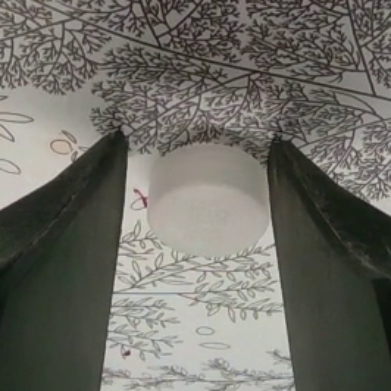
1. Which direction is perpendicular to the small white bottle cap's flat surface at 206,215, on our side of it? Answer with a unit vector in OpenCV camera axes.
x=-0.05, y=0.72, z=-0.69
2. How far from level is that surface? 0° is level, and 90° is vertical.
4°
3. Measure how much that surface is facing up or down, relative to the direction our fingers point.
Up by 15°
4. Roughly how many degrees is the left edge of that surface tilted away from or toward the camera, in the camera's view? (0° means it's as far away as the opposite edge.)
Away from the camera by 3°
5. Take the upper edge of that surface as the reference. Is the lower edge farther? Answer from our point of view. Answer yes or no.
Yes
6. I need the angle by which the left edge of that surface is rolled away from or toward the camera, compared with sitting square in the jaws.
Away from the camera by 2°
